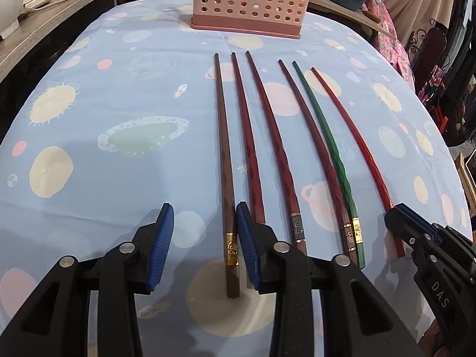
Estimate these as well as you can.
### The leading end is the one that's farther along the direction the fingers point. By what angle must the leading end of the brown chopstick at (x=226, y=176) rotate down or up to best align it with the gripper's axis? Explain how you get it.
Ends: upper (x=215, y=53); lower (x=232, y=298)
Axis, lower to upper (right, down, forward): [-0.09, -0.90, 0.44]
Fingers: [-0.16, -0.38, 0.91]
Result: turn it down by 41°

